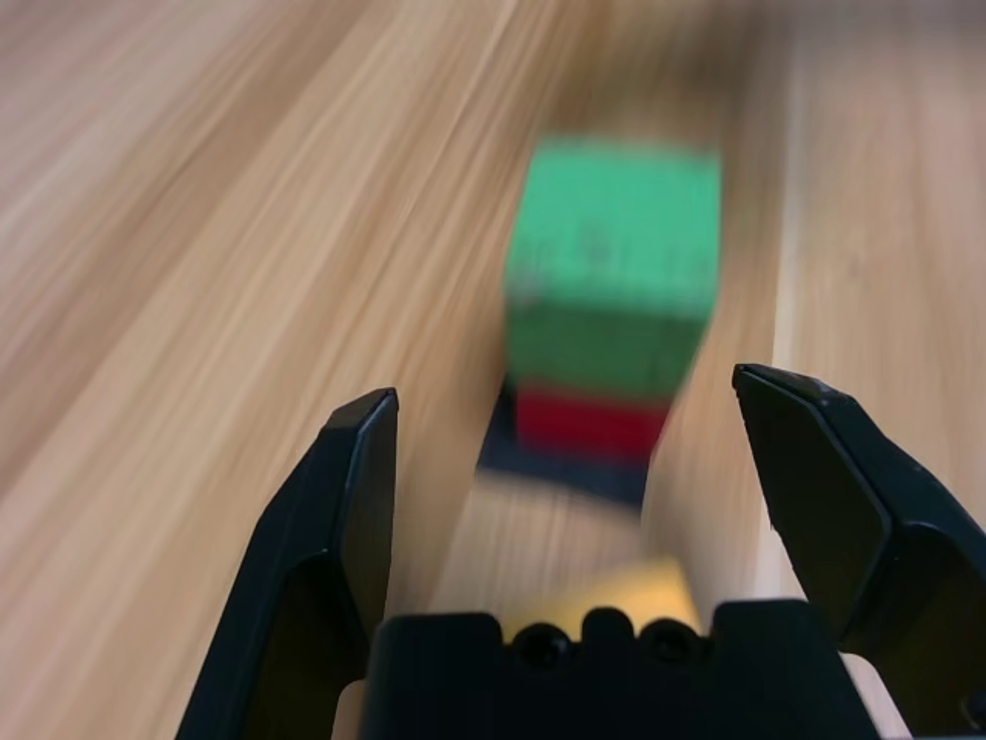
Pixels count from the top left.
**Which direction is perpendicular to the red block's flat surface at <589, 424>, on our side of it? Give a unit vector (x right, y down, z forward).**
(-0.23, 0.85, -0.48)

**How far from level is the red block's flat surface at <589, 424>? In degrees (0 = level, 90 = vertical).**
90 deg

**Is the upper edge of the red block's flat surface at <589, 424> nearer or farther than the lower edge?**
nearer

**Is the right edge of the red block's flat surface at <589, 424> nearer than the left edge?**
yes

